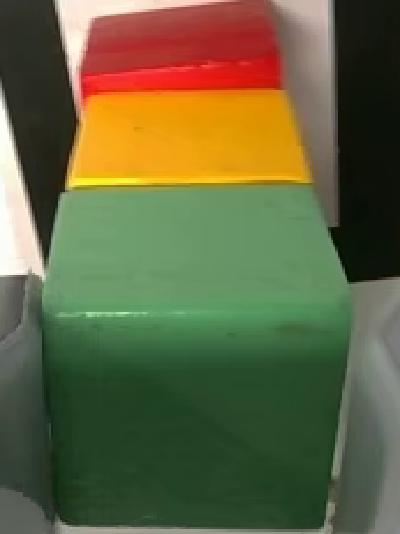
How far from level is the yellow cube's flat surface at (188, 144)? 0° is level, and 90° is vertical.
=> 87°
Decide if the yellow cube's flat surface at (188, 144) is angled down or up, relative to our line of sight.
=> up
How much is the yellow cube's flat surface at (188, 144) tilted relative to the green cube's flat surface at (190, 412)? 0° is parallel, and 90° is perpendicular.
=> 84°
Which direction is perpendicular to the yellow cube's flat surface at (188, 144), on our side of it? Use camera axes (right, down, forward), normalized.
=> [0.00, -0.89, -0.46]
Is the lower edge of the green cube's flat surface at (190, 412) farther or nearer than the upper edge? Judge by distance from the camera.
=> farther
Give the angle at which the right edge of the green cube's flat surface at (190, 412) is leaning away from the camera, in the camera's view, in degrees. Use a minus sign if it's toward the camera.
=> -1
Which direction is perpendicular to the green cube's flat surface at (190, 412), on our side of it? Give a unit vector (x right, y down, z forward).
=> [0.00, 0.36, -0.93]
